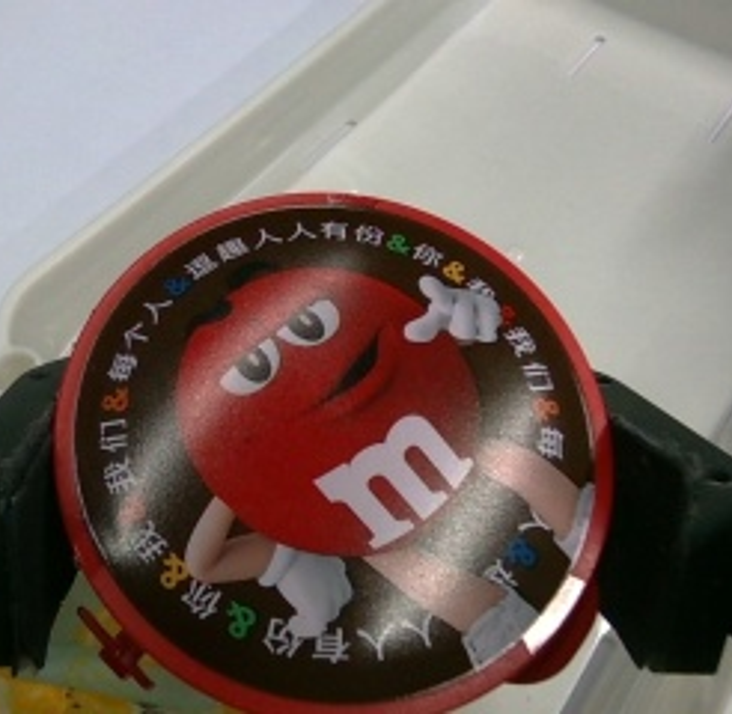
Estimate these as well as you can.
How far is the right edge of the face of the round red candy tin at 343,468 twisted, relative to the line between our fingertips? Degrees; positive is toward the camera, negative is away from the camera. -1
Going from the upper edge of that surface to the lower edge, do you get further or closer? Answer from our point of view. closer
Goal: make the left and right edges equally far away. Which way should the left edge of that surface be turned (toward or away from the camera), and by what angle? turn it 9° away from the camera
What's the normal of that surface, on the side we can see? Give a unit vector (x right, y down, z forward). [0.18, -0.41, -0.90]
